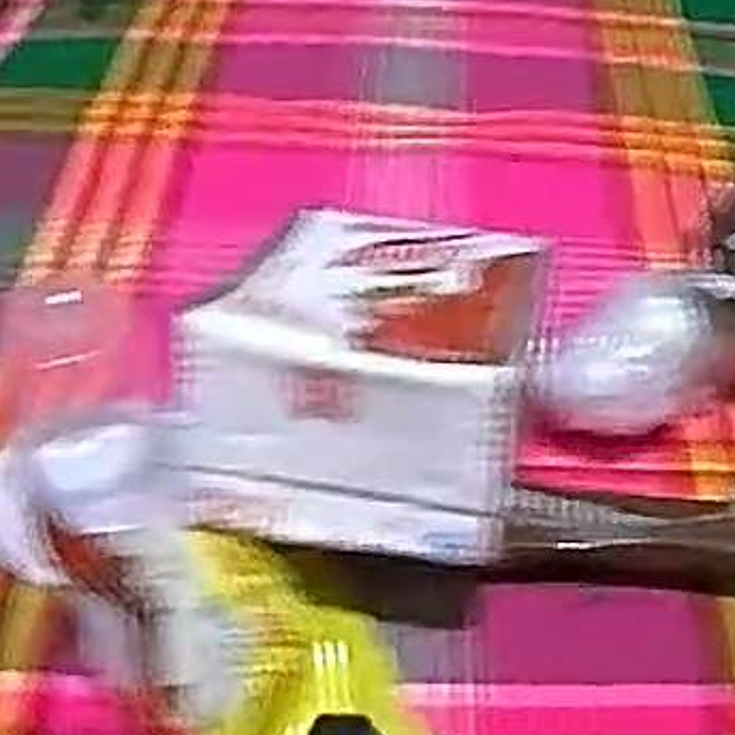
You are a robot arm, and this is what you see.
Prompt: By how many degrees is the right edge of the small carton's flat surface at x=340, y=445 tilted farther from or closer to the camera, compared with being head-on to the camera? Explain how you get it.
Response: Normal (right, down, forward): [-0.17, 0.36, -0.92]
Result: 12° closer to the camera

